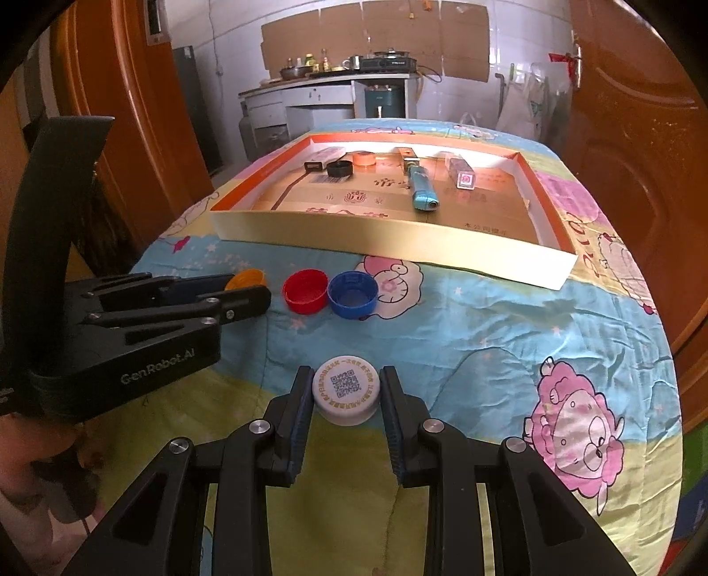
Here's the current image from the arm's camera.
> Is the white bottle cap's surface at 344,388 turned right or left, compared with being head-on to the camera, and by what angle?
left by 7°
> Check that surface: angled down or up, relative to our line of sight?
up
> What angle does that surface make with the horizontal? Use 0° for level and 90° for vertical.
1°
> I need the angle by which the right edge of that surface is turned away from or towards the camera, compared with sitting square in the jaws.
towards the camera by 6°
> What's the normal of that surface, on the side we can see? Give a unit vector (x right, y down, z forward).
(-0.09, -0.68, -0.73)
